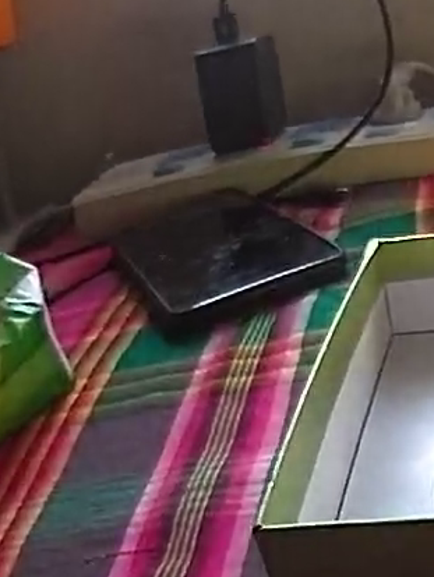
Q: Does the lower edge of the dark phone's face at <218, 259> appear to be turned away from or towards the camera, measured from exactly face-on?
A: towards the camera
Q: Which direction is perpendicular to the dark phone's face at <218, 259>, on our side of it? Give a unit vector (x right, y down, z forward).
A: x=-0.26, y=-0.90, z=-0.36
